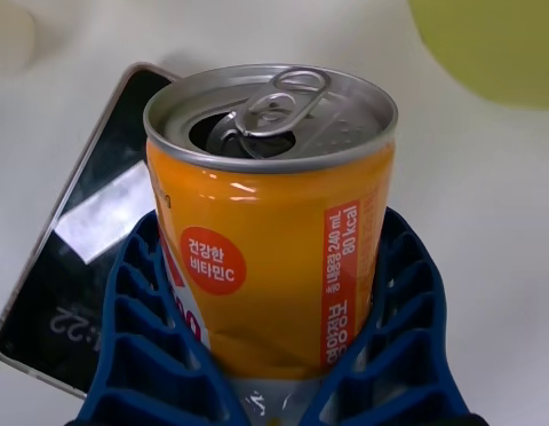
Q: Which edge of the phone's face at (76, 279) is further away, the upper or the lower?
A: the lower edge
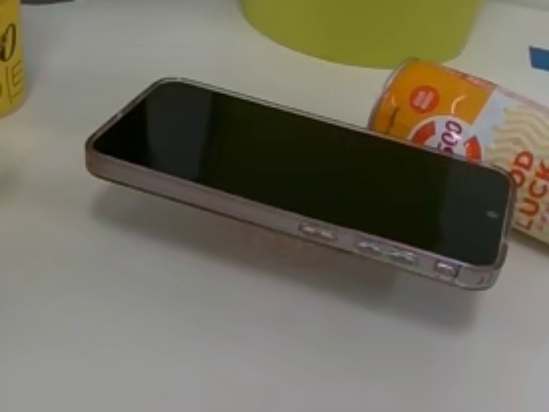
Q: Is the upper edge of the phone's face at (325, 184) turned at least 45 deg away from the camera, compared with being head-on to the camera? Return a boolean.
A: true
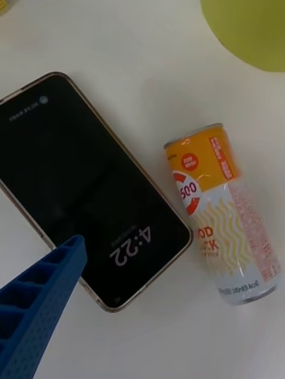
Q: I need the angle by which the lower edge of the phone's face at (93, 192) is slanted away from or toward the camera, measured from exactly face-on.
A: 4 deg toward the camera
